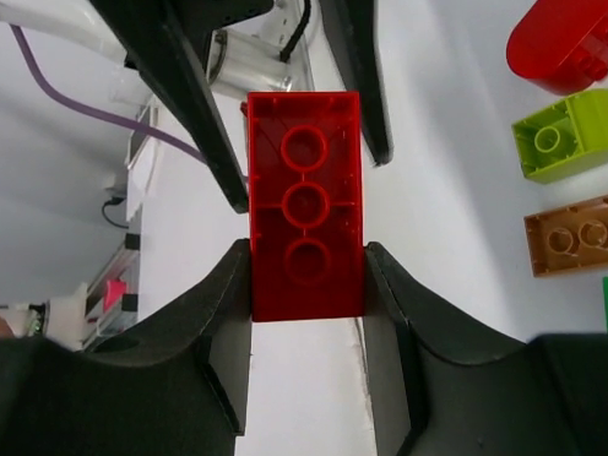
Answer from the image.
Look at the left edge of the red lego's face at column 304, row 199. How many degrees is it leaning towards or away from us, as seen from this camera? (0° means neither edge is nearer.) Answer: Towards by 4°
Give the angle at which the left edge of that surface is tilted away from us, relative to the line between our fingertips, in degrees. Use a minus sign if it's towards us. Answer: -5
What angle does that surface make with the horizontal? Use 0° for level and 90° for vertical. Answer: 60°
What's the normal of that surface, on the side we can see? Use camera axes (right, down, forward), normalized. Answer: [0.06, 0.04, -1.00]
